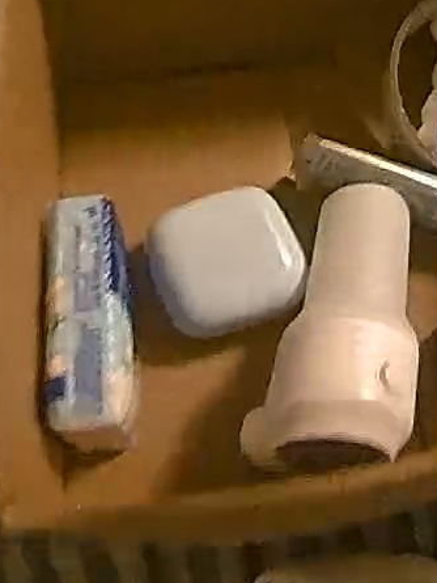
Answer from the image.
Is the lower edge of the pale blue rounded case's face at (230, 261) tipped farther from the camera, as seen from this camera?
no
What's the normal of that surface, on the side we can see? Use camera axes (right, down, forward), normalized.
[0.06, -0.26, -0.96]
